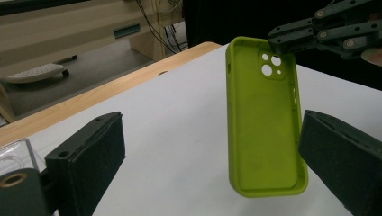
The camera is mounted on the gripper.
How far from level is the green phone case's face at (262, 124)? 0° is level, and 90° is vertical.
39 degrees
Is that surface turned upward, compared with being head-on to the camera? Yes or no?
Yes
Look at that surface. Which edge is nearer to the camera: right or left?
The left edge
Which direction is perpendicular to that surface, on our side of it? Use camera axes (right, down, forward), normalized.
(0.25, -0.22, -0.95)
